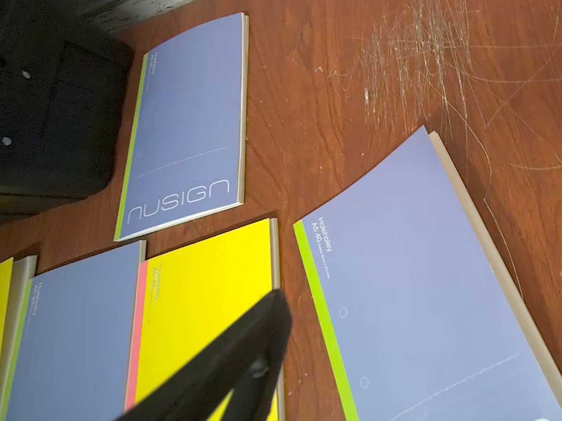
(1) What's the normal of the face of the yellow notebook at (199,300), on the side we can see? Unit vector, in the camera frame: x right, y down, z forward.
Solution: [-0.65, -0.11, -0.75]
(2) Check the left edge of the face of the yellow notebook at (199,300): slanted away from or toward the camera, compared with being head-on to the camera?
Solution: away from the camera
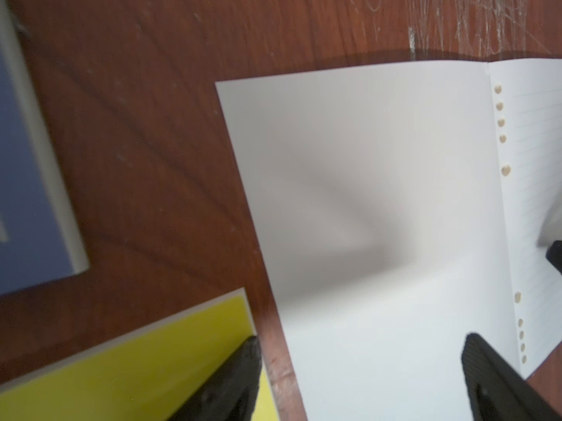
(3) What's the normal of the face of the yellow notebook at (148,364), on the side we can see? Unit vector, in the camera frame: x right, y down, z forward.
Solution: [0.19, 0.12, -0.97]
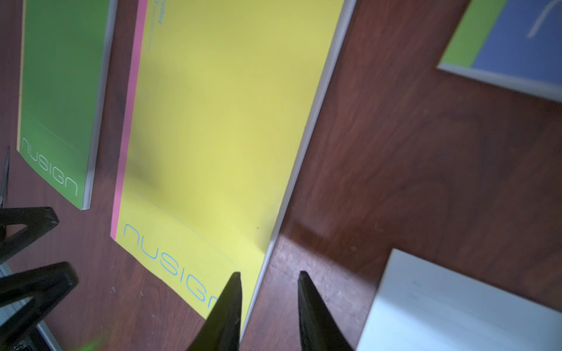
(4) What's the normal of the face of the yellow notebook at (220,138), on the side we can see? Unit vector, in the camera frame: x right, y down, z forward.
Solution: [-0.36, 0.13, -0.93]
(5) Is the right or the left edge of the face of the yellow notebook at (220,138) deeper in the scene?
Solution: the left edge
